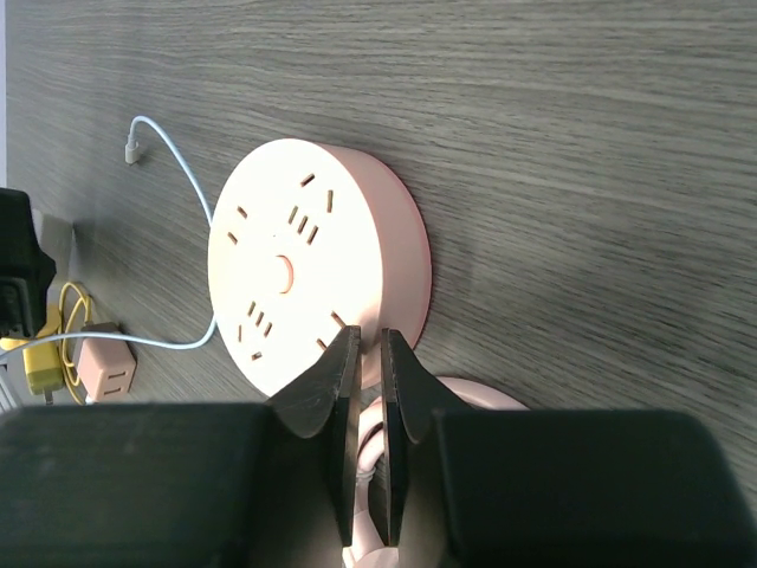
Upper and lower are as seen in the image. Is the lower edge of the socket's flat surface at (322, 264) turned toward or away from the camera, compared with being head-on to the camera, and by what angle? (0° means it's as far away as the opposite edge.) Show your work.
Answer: Normal (right, down, forward): [-0.62, 0.08, -0.78]
Result: away by 4 deg
